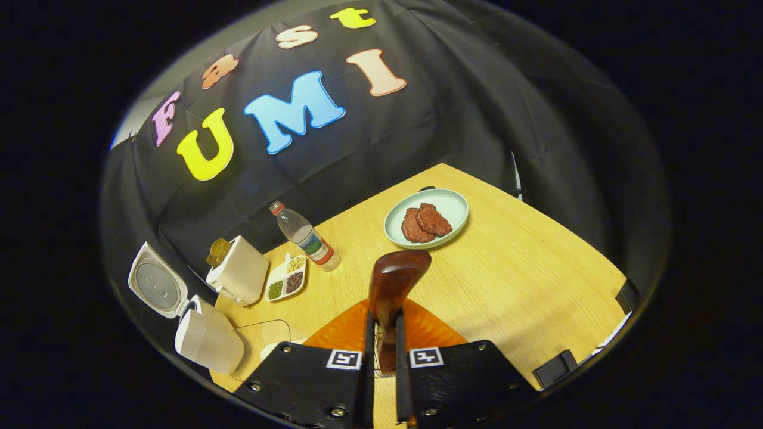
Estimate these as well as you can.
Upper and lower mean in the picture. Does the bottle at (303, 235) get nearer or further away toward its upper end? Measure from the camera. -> nearer
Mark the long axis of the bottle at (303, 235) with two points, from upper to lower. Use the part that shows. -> (273, 202) and (336, 266)
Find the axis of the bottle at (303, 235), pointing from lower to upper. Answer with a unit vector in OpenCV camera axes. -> (-0.52, -0.77, -0.38)
